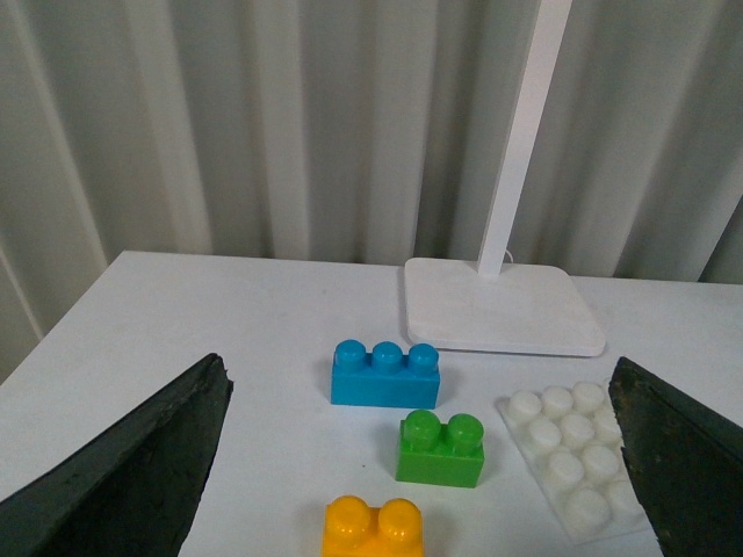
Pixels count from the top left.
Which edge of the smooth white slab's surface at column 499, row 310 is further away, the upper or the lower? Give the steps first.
Normal (right, down, forward): (0.07, -0.85, -0.53)
Result: Upper.
